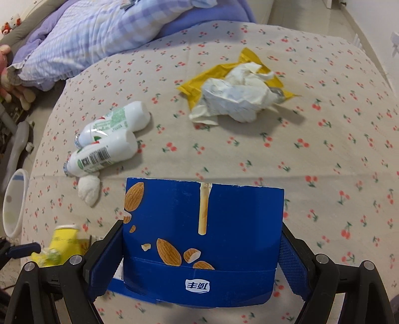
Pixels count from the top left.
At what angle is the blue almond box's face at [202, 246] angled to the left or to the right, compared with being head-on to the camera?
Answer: Left by 4°
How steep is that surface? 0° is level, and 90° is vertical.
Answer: 12°
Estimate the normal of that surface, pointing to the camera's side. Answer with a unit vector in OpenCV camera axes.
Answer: [-0.09, -0.24, -0.97]
